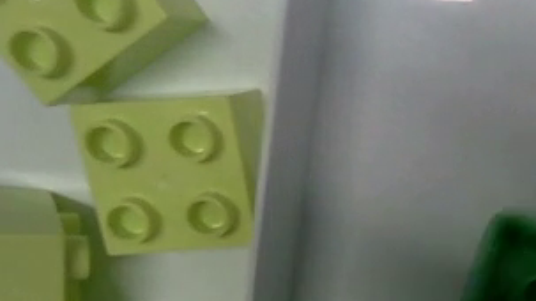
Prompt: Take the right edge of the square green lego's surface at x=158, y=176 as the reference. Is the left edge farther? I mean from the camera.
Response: Yes.

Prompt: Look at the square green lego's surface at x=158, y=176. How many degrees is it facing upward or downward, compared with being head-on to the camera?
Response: Down by 13°.

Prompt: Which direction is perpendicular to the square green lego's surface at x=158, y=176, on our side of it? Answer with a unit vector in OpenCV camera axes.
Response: (-0.28, 0.17, -0.94)

